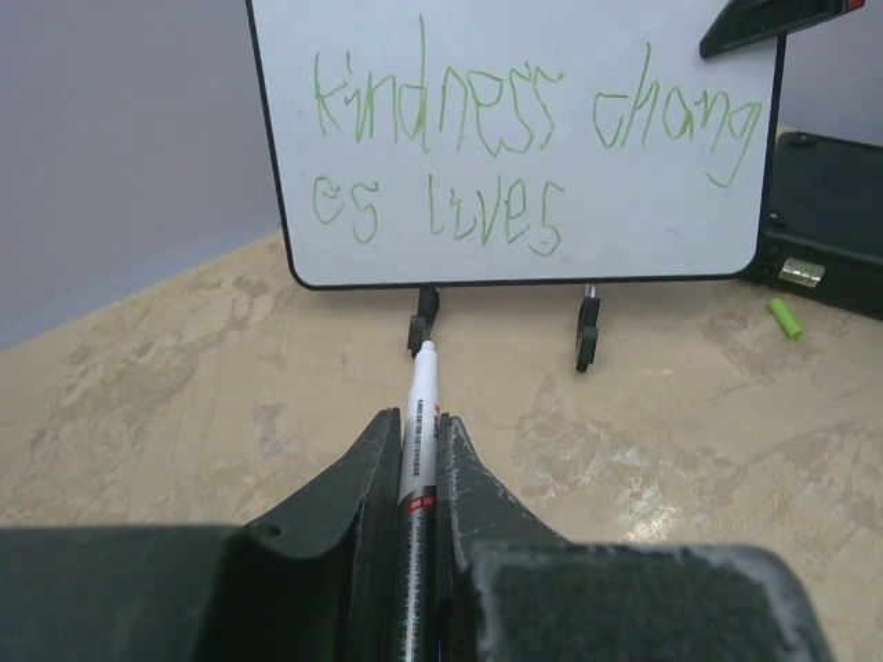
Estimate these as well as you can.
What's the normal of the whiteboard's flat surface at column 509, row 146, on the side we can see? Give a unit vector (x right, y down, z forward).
x=-0.19, y=0.32, z=-0.93
